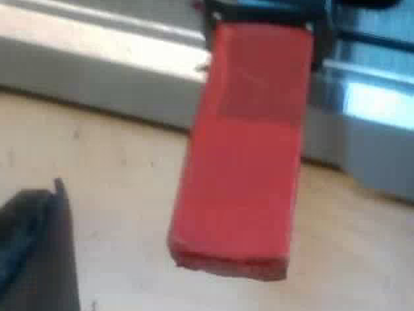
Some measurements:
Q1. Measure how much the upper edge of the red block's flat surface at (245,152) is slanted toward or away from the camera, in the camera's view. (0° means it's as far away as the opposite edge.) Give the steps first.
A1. Normal (right, down, forward): [-0.11, -0.50, -0.86]
Result: 30° away.

